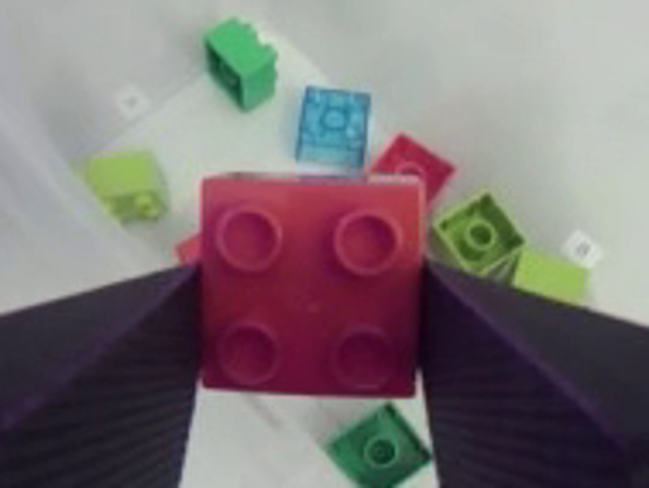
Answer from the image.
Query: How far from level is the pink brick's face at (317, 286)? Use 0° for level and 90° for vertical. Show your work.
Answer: Normal (right, down, forward): (-0.05, 0.13, -0.99)
Up: (0.03, -0.35, -0.93)
Result: 28 deg
